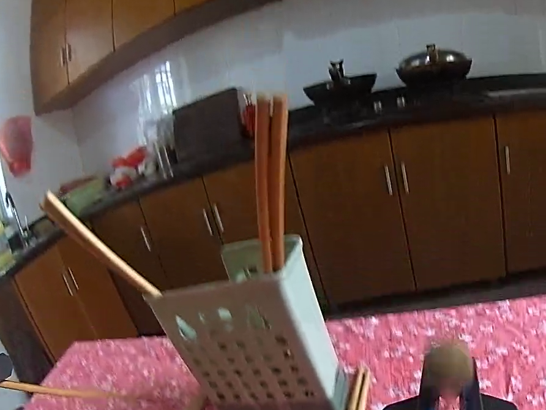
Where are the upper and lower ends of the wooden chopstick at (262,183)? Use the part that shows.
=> (265,95) and (267,273)
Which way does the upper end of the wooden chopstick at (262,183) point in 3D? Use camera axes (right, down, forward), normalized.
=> (-0.02, -0.79, -0.61)
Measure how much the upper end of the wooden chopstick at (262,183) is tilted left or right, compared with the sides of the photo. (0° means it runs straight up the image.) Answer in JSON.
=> {"direction": "left", "degrees": 1}
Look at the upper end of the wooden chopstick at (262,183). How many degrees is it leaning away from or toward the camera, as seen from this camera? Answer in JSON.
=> {"direction": "toward", "degrees": 37}
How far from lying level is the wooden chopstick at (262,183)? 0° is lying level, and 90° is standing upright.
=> 62 degrees
